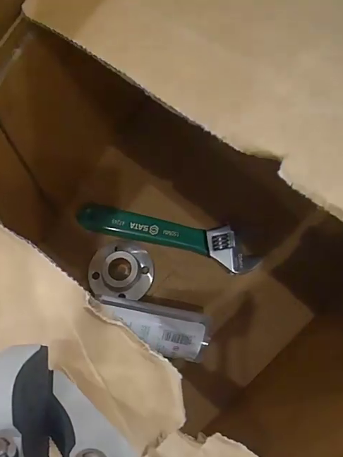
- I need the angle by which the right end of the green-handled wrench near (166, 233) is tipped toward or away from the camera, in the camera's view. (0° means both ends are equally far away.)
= Away by 1°.
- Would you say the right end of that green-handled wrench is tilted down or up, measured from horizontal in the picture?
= Down.
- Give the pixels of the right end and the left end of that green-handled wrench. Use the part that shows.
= (262, 257) and (77, 213)
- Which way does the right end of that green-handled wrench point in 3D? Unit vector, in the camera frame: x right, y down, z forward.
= (0.96, 0.27, 0.03)
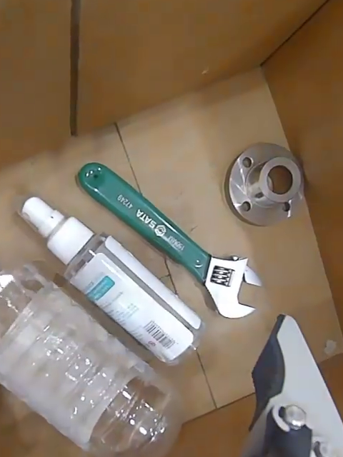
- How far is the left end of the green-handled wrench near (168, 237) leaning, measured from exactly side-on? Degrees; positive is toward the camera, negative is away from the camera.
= 15
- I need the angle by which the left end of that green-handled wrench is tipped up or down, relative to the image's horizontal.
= Up by 38°.
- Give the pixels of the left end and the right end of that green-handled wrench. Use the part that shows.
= (81, 168) and (257, 307)
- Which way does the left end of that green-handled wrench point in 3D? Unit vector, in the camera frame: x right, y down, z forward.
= (-0.76, -0.61, -0.23)
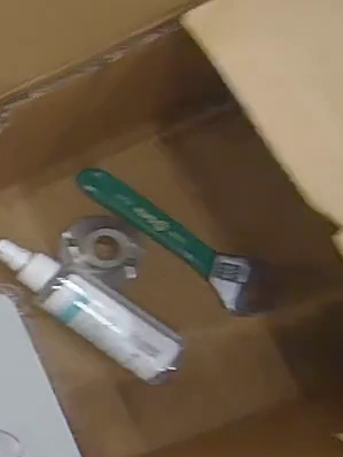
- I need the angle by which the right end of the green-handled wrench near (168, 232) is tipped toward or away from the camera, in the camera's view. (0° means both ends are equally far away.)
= Away by 8°.
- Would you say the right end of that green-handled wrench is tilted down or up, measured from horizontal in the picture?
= Down.
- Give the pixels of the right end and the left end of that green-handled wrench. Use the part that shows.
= (264, 302) and (81, 171)
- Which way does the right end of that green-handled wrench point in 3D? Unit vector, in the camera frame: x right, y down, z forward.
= (0.75, 0.64, 0.14)
